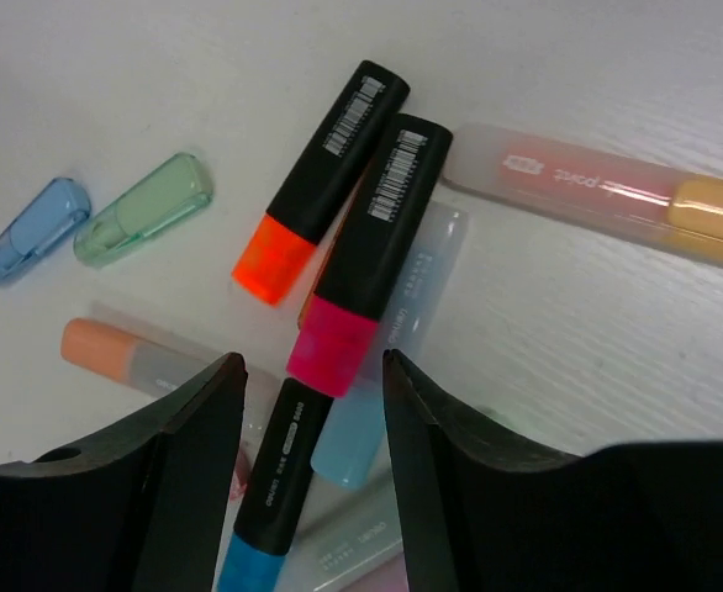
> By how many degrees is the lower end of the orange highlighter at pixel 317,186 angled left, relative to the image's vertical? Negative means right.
31
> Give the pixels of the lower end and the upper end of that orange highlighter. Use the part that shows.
251,295 and 388,69
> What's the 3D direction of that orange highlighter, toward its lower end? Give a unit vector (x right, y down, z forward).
[-0.54, 0.83, 0.15]
